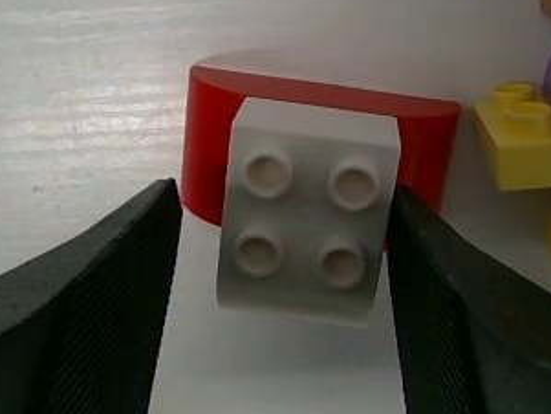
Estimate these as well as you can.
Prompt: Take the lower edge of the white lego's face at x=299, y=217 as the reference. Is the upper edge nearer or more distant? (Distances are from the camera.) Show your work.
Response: Normal (right, down, forward): [-0.10, 0.38, -0.92]
Result: Nearer

